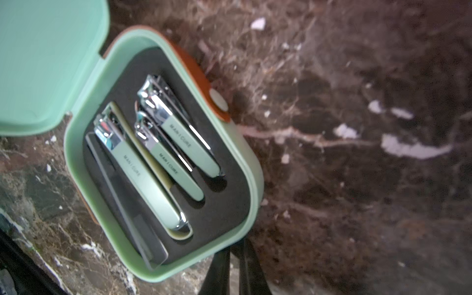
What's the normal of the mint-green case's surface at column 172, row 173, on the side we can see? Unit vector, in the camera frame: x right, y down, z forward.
[-0.24, 0.20, -0.95]
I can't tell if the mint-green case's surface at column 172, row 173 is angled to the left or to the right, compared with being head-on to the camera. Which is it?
to the left
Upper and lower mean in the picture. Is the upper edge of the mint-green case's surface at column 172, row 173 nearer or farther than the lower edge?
nearer
